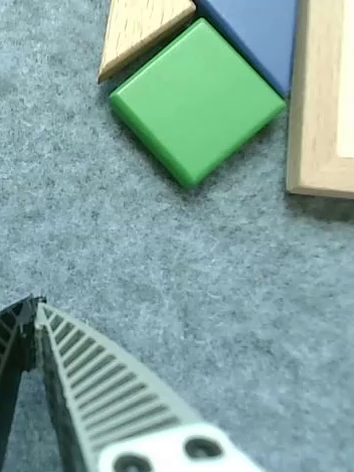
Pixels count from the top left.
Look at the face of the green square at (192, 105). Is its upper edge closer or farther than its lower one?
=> Farther
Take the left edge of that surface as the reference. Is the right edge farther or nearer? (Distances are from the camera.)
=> Farther
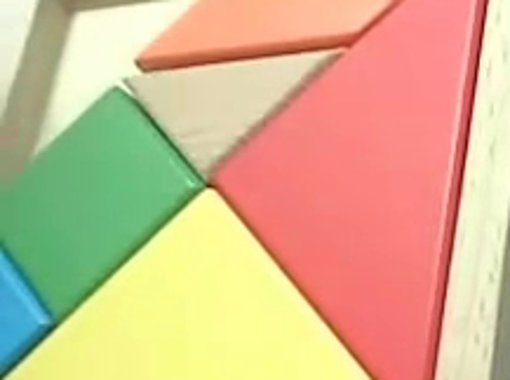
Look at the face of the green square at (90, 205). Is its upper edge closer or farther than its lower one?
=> Farther
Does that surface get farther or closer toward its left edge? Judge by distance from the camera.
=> Farther
